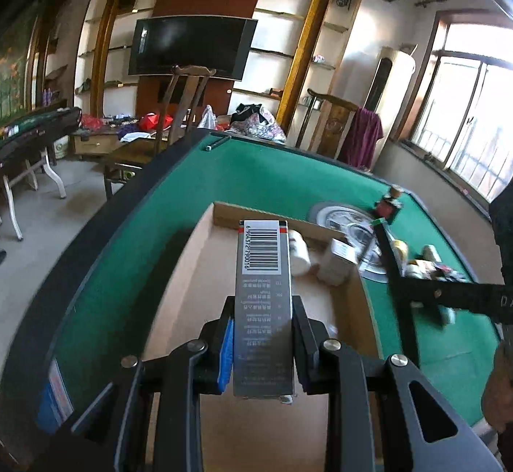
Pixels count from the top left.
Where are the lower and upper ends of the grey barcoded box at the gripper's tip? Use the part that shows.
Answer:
(261, 398) and (266, 220)
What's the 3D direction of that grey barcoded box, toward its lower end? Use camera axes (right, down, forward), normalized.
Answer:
x=-0.04, y=0.92, z=-0.40
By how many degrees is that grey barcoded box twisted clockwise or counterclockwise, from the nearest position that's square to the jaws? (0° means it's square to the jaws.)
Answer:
2° CW
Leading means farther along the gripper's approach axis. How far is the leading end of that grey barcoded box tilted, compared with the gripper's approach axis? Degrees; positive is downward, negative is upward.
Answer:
-53
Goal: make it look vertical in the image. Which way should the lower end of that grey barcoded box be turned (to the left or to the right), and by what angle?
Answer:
turn it 2° right
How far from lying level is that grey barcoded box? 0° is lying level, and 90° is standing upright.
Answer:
26°
